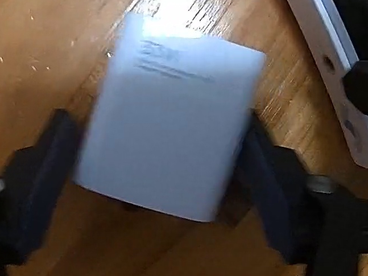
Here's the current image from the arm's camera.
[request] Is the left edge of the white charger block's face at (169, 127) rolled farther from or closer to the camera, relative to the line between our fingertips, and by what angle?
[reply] 2° farther
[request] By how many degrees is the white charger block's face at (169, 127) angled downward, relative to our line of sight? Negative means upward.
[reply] 8
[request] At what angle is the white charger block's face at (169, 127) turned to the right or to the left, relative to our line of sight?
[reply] 2° right
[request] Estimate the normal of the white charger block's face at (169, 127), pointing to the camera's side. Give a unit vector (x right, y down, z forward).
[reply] [0.07, 0.17, -0.98]
